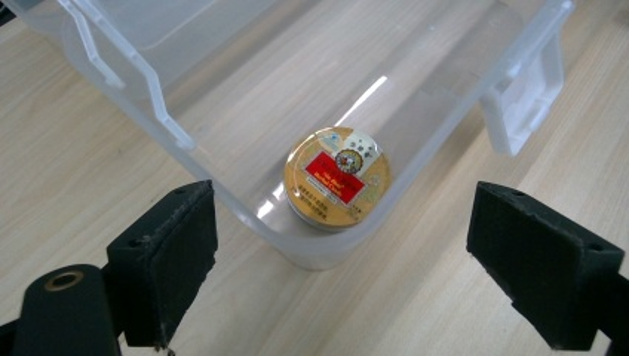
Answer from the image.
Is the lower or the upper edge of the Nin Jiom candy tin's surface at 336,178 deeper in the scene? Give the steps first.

Normal (right, down, forward): (-0.02, -0.37, -0.93)
Result: Upper

